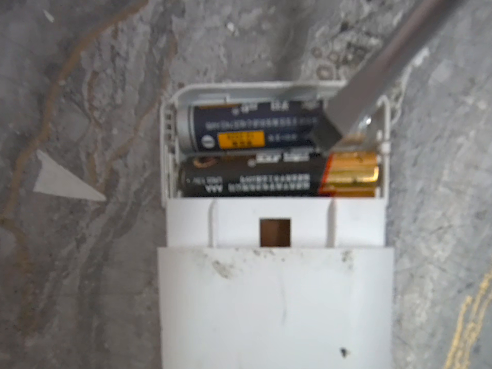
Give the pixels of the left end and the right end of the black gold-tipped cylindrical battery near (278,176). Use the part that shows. (178,178) and (380,173)
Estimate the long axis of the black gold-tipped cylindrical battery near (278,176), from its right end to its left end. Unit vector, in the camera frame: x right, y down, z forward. (-1.00, 0.03, 0.08)
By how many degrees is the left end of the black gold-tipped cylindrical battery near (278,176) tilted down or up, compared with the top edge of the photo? 1 degree down
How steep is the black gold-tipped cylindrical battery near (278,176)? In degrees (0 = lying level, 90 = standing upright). 0 degrees
